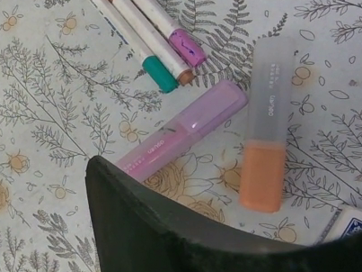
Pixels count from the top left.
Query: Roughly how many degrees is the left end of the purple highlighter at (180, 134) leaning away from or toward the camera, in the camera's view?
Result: 2 deg away from the camera
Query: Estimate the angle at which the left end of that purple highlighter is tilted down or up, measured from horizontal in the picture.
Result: 39 deg down
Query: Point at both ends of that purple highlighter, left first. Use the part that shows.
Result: (126, 177) and (239, 87)
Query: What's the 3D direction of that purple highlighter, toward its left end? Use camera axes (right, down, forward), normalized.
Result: (-0.76, 0.65, 0.04)
